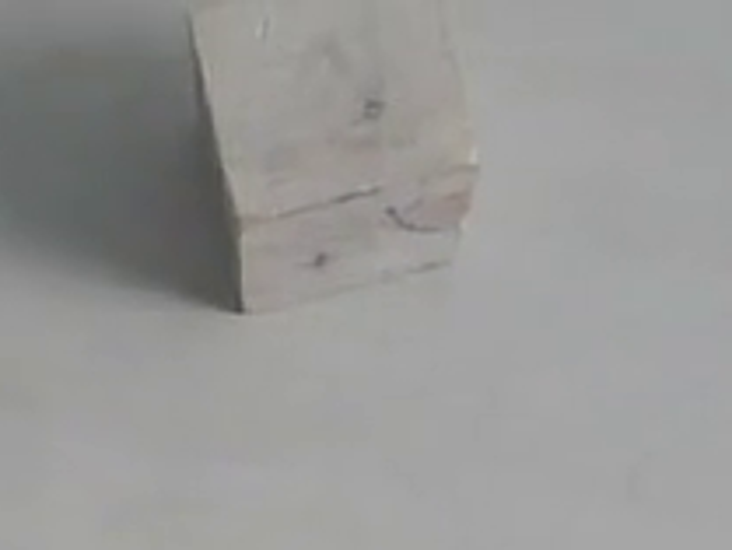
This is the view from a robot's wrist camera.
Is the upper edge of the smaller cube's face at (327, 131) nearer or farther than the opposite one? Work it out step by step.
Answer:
Normal (right, down, forward): x=0.02, y=-0.25, z=-0.97
Result: Farther
